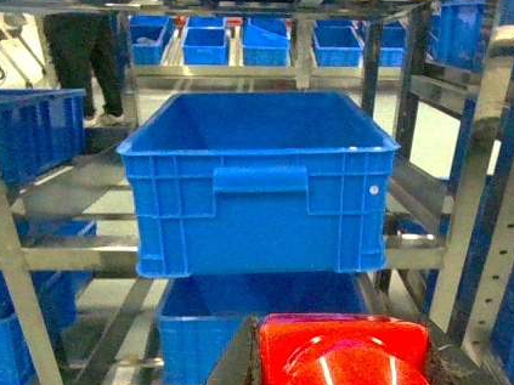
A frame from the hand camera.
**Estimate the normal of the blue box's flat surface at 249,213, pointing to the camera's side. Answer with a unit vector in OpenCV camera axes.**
[0.01, 0.40, -0.92]

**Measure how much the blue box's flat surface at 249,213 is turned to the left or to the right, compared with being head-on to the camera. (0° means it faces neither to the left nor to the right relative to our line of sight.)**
0 degrees

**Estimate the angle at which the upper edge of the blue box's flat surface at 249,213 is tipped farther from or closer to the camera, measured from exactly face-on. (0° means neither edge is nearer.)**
26 degrees closer to the camera

